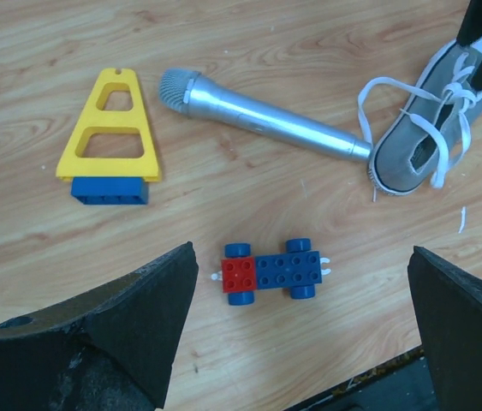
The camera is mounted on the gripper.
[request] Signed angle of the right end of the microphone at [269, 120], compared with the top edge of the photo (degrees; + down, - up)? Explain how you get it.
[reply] Ends: right [370, 154]; left [159, 84]
Result: 18
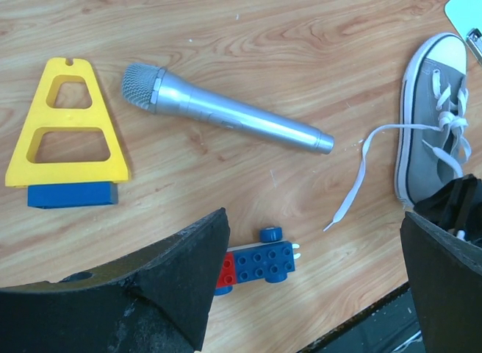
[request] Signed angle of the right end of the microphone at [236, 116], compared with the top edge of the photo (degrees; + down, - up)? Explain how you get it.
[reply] Ends: right [333, 145]; left [121, 80]
Result: 17
